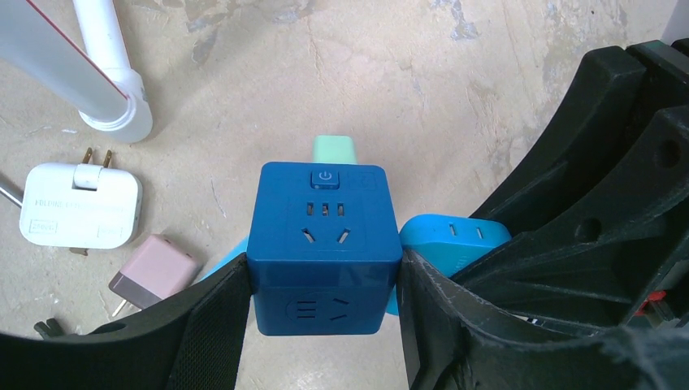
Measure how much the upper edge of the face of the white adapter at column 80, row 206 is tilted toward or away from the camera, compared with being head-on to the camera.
4° away
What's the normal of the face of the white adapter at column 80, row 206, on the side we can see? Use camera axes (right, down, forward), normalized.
[0.32, -0.10, -0.94]
